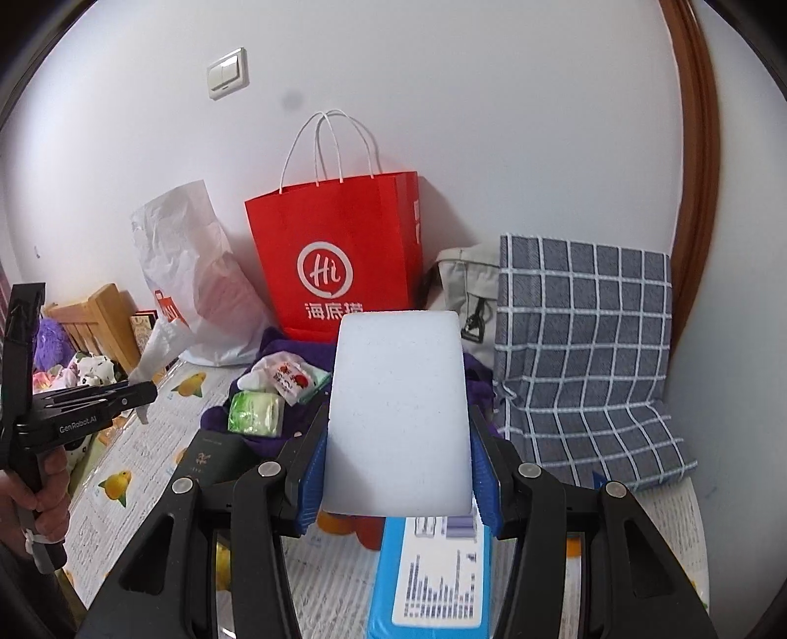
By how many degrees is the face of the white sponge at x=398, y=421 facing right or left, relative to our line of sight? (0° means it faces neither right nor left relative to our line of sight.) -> 3 degrees left
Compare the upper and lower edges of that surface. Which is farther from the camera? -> The upper edge
